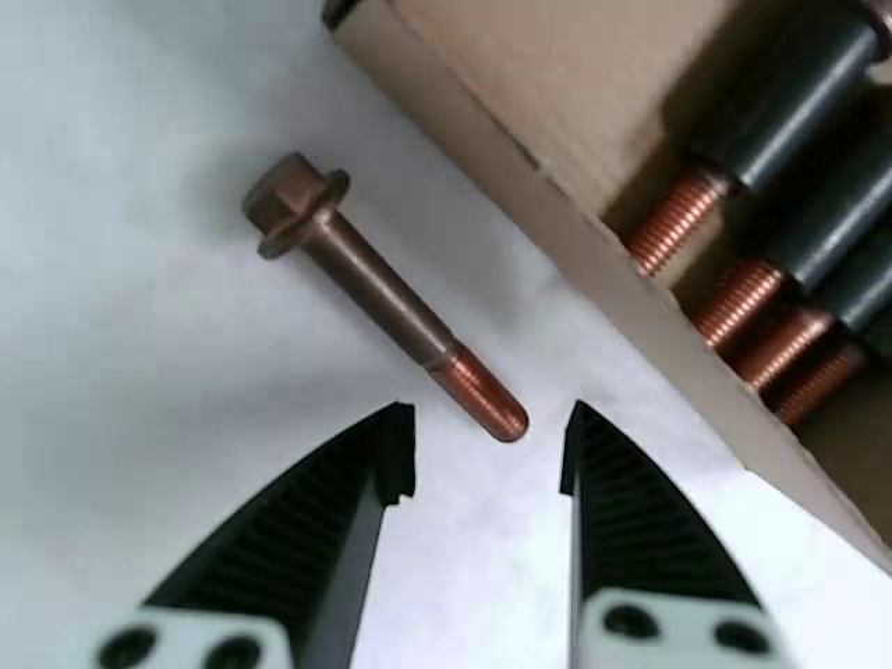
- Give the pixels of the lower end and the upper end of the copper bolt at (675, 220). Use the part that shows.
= (635, 267) and (718, 169)
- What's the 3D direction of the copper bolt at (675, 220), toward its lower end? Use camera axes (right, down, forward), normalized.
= x=-0.63, y=0.77, z=0.12
